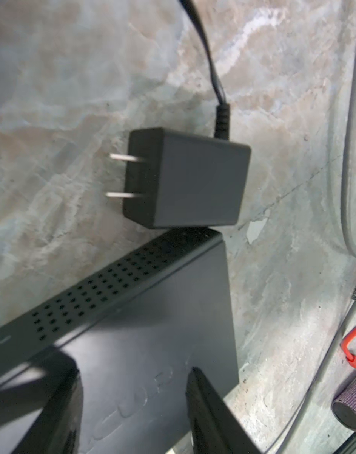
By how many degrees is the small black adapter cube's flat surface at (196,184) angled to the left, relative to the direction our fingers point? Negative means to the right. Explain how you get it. Normal (right, down, forward): (0.62, 0.26, -0.74)
Fingers: (-0.17, -0.43, 0.89)
Result: -28
